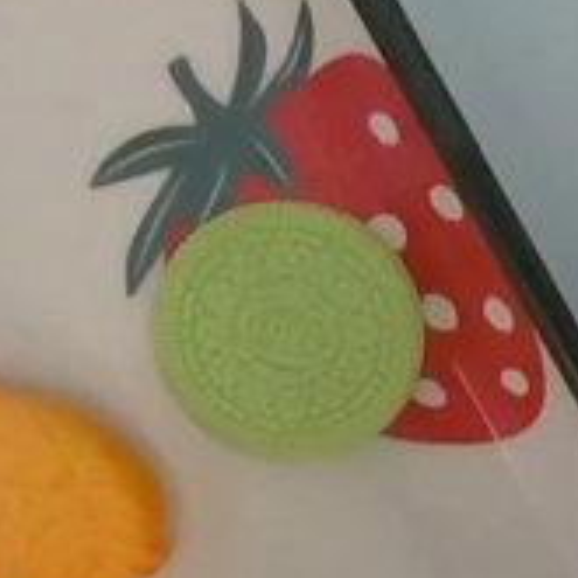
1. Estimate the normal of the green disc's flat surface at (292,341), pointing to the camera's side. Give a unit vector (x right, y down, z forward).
x=-0.25, y=-0.16, z=-0.95
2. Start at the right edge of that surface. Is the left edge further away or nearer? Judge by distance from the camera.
further away
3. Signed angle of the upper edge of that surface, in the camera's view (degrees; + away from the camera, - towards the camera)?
8
